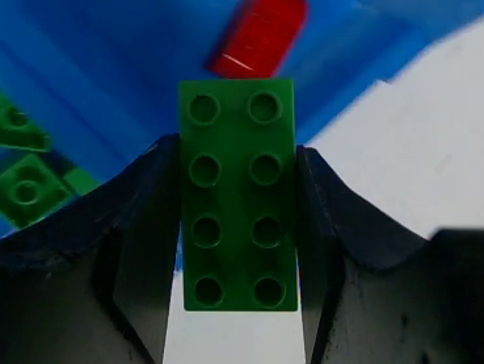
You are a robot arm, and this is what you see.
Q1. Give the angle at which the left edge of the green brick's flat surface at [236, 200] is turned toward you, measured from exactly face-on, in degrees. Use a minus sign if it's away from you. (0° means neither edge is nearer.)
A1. -5

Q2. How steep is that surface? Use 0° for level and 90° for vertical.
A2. 31 degrees.

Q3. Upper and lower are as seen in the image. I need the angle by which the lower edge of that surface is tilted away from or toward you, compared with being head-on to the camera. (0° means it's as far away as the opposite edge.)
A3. Away from me by 12 degrees.

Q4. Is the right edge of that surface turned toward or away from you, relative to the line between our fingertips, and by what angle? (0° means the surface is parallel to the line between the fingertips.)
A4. Toward me by 2 degrees.

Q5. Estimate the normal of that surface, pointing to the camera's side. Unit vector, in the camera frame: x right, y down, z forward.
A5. (-0.07, 0.18, -0.98)

